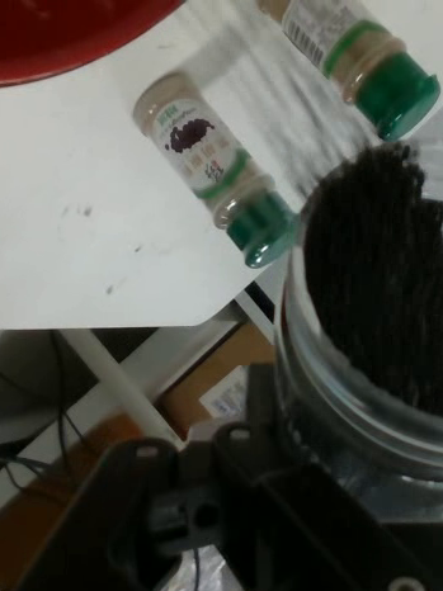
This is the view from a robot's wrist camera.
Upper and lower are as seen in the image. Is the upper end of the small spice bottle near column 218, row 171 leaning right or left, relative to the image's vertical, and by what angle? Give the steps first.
Ends: upper column 151, row 85; lower column 281, row 253
Result: Left by 38°.
